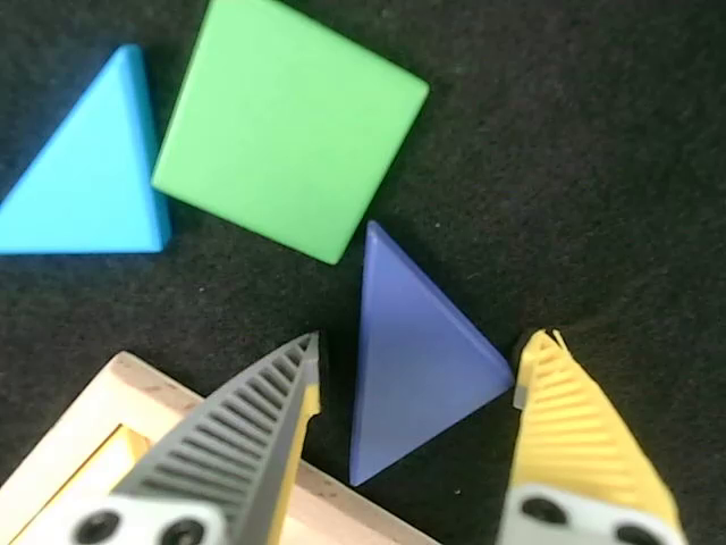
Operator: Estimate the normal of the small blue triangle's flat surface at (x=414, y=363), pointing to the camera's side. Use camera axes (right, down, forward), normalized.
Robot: [0.03, 0.41, -0.91]
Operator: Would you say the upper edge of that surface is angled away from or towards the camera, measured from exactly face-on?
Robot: towards
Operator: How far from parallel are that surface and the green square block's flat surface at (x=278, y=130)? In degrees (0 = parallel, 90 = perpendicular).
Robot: 1 degree
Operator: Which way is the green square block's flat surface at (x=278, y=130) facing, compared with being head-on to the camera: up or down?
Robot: down
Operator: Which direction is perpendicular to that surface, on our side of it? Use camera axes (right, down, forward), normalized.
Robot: [0.01, 0.43, -0.90]
